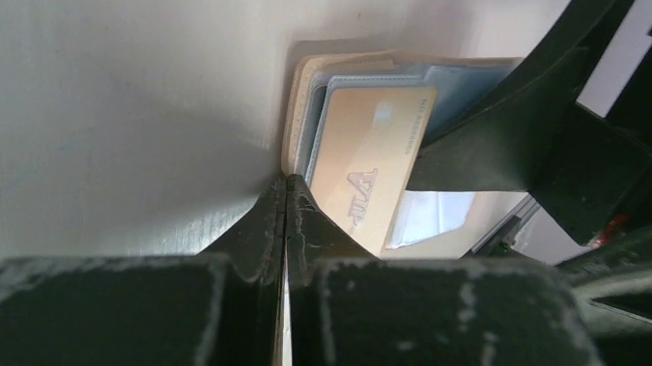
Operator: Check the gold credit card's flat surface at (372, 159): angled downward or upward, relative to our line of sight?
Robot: Down.
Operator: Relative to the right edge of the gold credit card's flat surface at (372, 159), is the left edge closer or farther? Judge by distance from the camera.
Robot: Closer.
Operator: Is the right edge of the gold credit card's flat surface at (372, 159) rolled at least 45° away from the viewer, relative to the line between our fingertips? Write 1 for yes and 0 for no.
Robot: 0
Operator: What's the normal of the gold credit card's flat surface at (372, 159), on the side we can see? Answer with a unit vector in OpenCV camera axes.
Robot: x=0.52, y=0.48, z=-0.70
